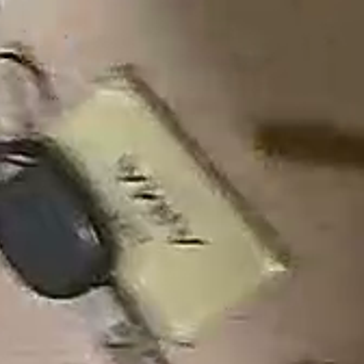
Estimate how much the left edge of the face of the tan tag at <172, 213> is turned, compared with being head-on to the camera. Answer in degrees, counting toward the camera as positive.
-24
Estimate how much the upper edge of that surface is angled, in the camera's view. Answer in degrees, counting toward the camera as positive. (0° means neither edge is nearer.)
6
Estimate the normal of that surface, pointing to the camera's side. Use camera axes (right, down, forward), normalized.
[-0.40, 0.07, -0.91]
